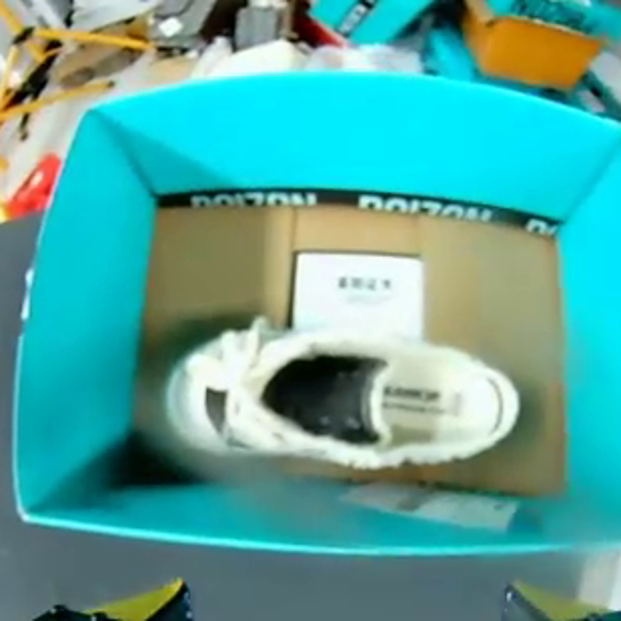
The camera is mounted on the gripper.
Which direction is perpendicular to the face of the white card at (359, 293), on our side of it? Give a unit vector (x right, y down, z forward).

x=-0.10, y=-0.27, z=-0.96

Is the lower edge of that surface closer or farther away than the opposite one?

closer

